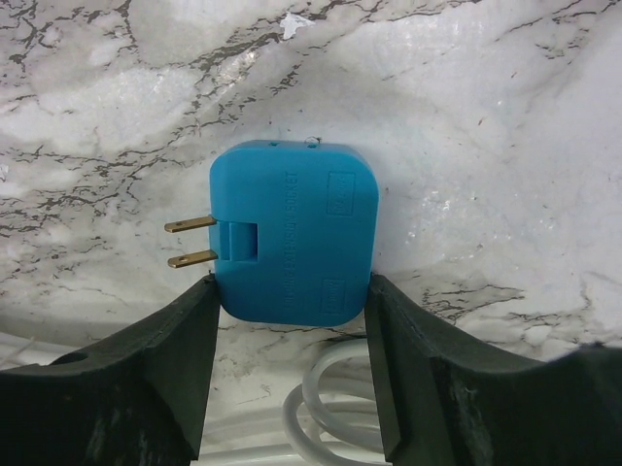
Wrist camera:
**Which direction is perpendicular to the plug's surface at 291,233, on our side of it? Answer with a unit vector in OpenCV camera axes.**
(-0.07, 0.32, -0.94)

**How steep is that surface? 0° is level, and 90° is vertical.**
3 degrees

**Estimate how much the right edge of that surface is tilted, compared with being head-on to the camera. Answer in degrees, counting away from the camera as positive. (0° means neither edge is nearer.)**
-7

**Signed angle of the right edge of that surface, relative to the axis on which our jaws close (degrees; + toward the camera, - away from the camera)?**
3

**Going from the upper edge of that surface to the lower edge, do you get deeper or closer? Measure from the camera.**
deeper

